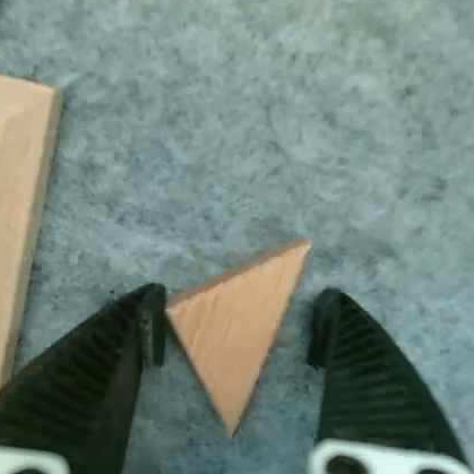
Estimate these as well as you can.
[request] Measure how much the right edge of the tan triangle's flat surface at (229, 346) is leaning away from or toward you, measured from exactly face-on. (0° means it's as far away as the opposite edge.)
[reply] 8 degrees away.
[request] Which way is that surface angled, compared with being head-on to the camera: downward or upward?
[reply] Down.
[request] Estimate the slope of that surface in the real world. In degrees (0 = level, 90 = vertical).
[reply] 6 degrees.
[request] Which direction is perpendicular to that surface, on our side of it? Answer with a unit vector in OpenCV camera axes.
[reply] x=0.14, y=0.33, z=-0.93
